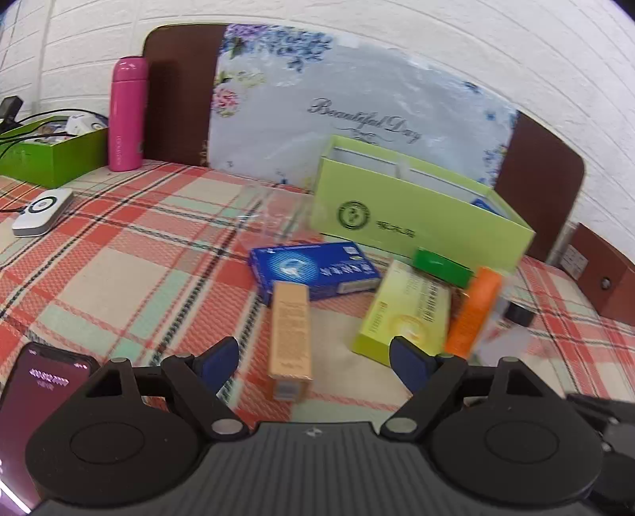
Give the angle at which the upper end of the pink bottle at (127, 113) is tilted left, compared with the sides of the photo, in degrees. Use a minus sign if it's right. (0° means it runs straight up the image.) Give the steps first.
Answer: Ends: upper (134, 56); lower (126, 171)
Result: -4
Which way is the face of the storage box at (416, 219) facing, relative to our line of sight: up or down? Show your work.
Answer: Normal (right, down, forward): x=-0.13, y=0.55, z=-0.82
Result: Down
